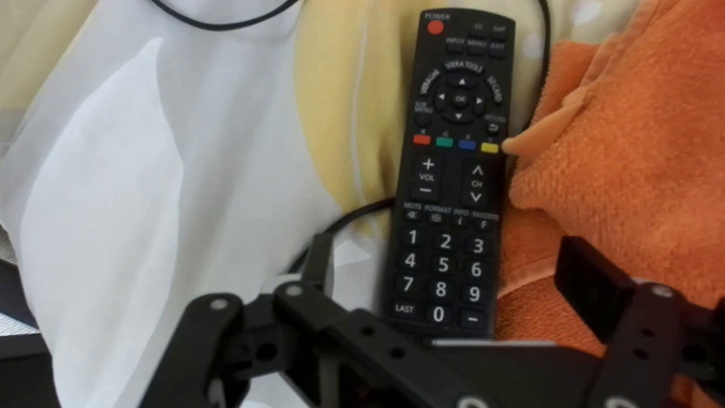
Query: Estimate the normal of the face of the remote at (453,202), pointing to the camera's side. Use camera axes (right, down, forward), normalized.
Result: x=-0.06, y=-0.24, z=-0.97
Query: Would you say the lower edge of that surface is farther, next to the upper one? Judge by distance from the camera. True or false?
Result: false
